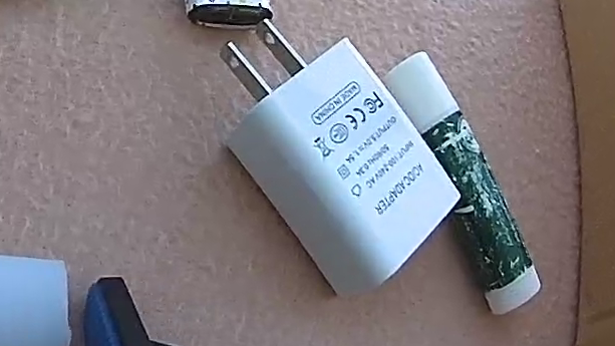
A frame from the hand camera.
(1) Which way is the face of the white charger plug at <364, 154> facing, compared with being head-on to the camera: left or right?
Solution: Right
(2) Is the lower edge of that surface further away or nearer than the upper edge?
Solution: Nearer
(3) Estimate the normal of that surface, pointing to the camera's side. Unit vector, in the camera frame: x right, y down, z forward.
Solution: [0.44, -0.31, -0.84]
